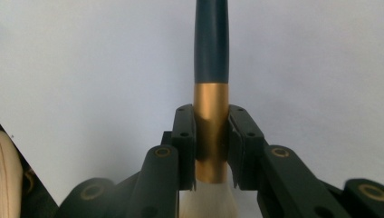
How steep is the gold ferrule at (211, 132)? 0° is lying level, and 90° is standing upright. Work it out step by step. Ends: upper (211, 83); lower (211, 183)
Axis, lower to upper (right, down, forward): x=-0.02, y=-0.97, z=-0.23
Up: x=-0.17, y=-0.26, z=-0.95
Result: 28 degrees
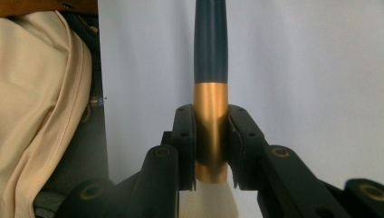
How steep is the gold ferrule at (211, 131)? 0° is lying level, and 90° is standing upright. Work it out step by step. Ends: upper (211, 82); lower (211, 183)
Axis, lower to upper (right, down, forward): x=-0.02, y=-0.99, z=-0.11
Up: x=-0.09, y=-0.11, z=-0.99
Result: 13 degrees
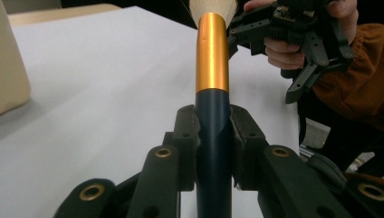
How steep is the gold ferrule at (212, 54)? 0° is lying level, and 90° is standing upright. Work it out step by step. Ends: upper (212, 12); lower (212, 91)
Axis, lower to upper (right, down, forward): x=0.04, y=-0.94, z=0.34
Up: x=0.24, y=-0.75, z=-0.61
Result: 31 degrees
